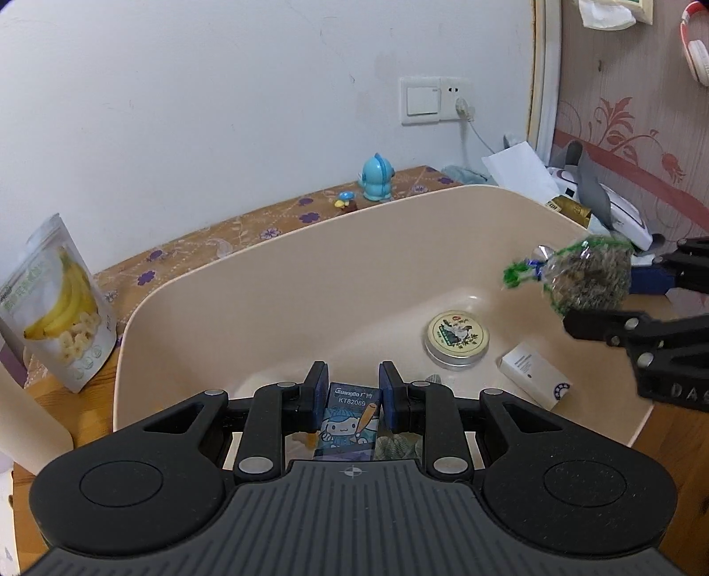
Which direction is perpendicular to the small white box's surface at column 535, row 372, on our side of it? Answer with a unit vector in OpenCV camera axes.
(-0.09, -0.77, -0.64)
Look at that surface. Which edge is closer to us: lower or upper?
The lower edge
